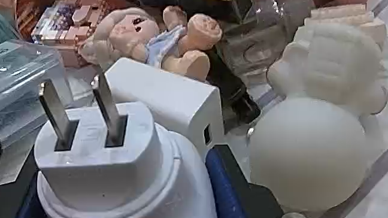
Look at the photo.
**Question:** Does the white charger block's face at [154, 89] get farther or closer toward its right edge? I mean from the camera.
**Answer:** closer

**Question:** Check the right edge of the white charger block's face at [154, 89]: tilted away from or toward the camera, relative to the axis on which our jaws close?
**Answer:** toward

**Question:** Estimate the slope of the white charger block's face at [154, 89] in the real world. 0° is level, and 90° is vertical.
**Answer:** 2°

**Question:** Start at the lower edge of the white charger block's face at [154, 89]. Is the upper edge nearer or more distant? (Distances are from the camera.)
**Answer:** more distant

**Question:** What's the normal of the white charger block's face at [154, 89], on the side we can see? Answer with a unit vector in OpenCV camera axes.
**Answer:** [-0.14, -0.64, -0.75]

